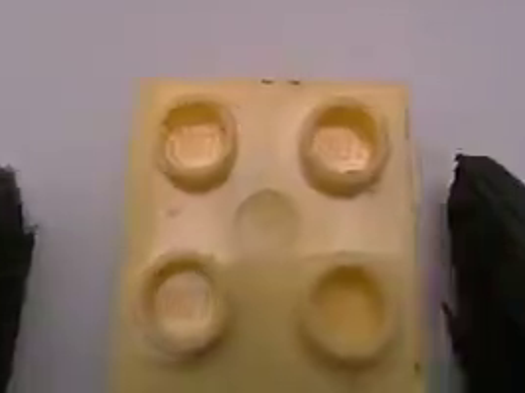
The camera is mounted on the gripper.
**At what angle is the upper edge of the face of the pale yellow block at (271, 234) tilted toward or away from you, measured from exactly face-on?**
away from me by 3 degrees

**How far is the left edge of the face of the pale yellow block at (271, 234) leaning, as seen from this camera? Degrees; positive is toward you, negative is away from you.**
2

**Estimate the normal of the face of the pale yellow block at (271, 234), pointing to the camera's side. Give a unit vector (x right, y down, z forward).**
x=0.02, y=-0.10, z=-0.99

